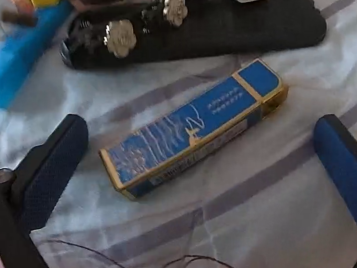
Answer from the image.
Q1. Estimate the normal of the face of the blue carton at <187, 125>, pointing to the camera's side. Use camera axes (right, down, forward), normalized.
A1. [-0.16, -0.40, -0.91]

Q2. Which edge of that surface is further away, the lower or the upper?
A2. the upper edge

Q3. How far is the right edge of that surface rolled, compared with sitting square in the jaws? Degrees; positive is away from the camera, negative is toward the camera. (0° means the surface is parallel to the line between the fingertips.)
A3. -6

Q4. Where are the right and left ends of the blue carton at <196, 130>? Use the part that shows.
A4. <278, 73> and <110, 181>

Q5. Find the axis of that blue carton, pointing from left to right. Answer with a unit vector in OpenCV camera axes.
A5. [0.84, -0.53, 0.09]

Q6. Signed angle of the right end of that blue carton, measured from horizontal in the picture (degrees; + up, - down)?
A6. 33

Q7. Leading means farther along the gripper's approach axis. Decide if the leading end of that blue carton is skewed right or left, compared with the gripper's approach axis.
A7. right

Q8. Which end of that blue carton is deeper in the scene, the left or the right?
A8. the right end

